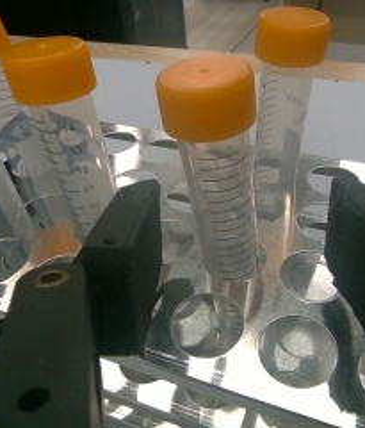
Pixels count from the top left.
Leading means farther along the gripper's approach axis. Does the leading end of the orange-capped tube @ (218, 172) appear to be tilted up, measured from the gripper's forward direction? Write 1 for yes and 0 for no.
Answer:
0
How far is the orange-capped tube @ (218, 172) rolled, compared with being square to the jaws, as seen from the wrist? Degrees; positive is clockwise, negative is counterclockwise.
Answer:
-8
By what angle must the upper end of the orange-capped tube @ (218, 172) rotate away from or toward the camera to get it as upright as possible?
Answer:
turn it away from the camera by 1°
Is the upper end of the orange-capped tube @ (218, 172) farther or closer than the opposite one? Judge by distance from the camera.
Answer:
closer
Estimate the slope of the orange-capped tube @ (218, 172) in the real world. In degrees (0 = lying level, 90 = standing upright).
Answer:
86°
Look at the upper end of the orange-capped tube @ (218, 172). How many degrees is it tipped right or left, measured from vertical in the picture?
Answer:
left by 8°
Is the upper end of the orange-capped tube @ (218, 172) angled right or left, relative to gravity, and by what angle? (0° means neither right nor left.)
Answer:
left by 4°
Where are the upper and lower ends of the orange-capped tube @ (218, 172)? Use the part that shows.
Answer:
(203, 56) and (233, 282)
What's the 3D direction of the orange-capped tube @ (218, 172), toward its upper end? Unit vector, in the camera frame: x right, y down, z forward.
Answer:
[-0.17, -0.71, -0.68]
